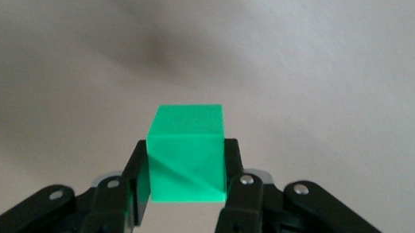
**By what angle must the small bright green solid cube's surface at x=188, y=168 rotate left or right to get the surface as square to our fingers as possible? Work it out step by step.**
Normal (right, down, forward): [-0.01, 0.35, -0.94]
Fingers: [-0.01, -0.34, 0.94]
Result: Turn it 1° right

